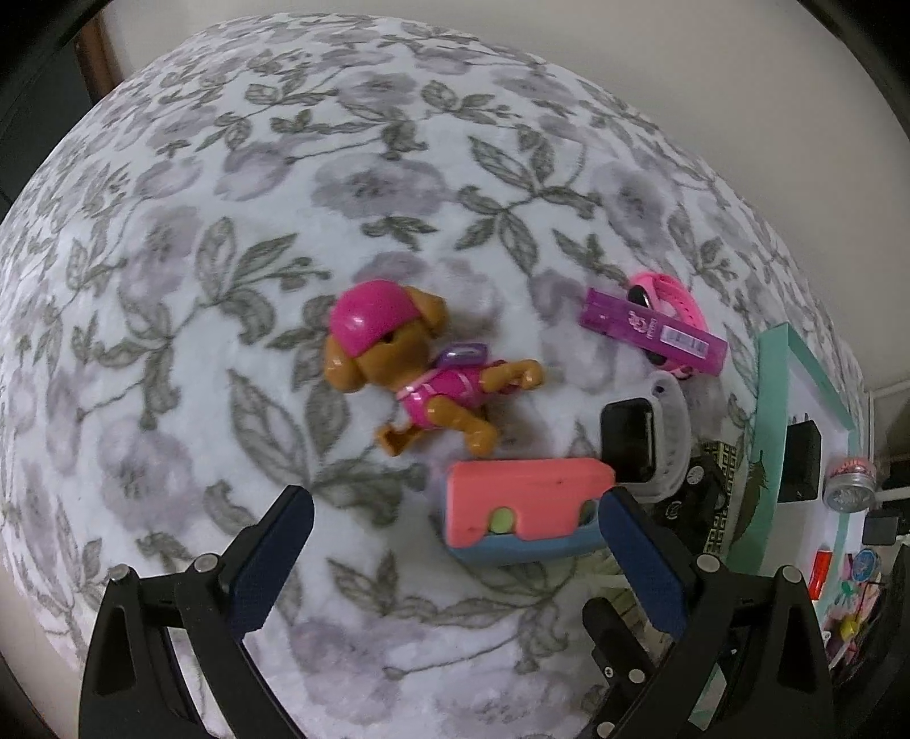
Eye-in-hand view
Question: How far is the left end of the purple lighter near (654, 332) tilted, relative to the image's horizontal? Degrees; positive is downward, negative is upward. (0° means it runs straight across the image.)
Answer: -23

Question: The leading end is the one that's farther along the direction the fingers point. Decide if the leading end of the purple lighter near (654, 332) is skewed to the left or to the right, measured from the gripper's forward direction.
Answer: to the left

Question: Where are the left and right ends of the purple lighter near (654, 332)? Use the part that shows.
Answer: (583, 305) and (723, 363)

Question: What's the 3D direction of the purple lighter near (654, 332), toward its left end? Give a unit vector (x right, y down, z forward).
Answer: x=-0.89, y=-0.33, z=0.31

